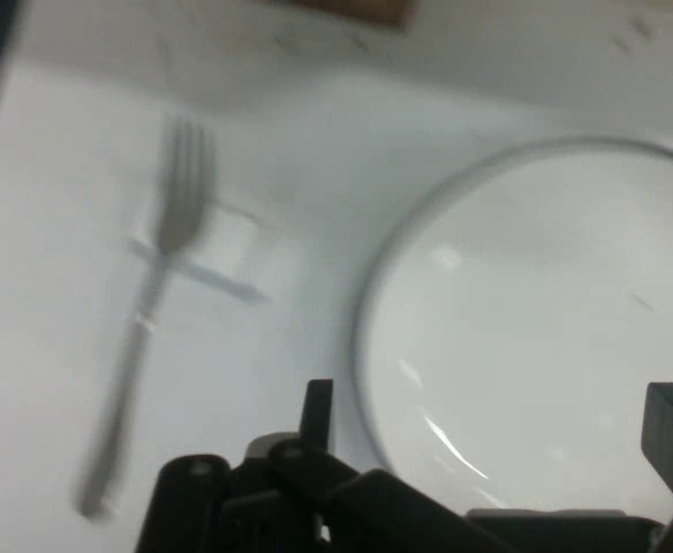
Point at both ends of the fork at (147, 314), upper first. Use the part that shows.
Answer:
(203, 127) and (85, 517)
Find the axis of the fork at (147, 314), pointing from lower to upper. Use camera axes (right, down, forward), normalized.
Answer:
[0.28, -0.96, 0.03]
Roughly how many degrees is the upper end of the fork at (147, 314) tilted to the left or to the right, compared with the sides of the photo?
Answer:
17° right
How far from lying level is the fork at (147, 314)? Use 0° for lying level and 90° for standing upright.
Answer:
1°
